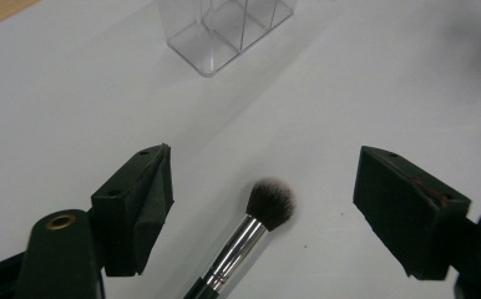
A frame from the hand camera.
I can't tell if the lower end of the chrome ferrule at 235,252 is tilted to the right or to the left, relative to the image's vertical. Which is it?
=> Left.
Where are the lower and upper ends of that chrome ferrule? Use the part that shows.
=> 209,285 and 258,221
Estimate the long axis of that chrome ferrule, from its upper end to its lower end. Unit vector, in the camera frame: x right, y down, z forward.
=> x=-0.63, y=0.72, z=-0.29
